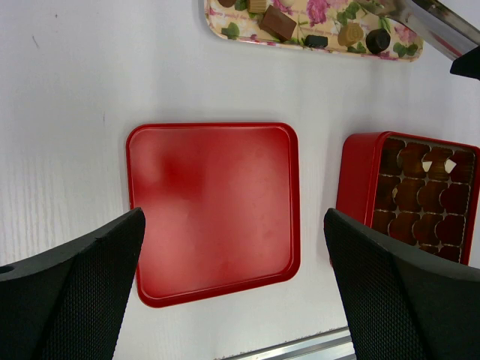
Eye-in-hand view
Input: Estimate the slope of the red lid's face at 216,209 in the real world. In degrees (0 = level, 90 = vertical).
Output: 0°
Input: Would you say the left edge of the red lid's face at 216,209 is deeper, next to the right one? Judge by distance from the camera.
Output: no
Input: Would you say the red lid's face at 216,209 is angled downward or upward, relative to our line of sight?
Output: down
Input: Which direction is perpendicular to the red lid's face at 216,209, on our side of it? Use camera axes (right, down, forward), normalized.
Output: [0.35, 0.09, -0.93]
